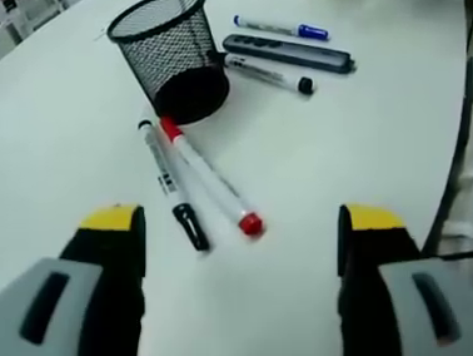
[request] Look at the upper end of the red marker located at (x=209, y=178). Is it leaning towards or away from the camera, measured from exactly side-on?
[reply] Away
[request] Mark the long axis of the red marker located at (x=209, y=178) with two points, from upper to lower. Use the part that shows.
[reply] (x=161, y=118) and (x=261, y=234)
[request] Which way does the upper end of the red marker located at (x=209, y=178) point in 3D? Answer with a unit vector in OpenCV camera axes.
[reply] (-0.59, -0.62, 0.52)
